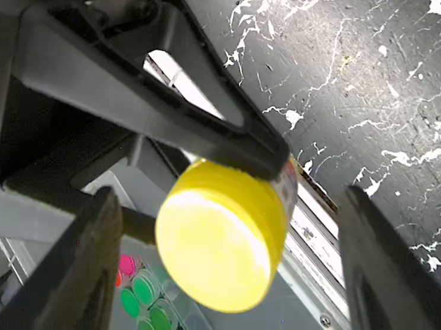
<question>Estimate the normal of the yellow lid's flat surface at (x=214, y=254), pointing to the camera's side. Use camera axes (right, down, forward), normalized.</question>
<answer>[-0.34, 0.49, -0.80]</answer>
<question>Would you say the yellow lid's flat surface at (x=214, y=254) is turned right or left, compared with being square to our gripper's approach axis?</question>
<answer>Left</answer>
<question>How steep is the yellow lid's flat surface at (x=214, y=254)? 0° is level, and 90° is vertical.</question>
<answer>13 degrees</answer>
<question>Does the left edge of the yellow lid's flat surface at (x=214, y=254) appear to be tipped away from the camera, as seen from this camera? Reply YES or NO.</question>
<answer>YES</answer>
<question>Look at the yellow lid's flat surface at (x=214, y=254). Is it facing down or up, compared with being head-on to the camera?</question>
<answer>Down</answer>
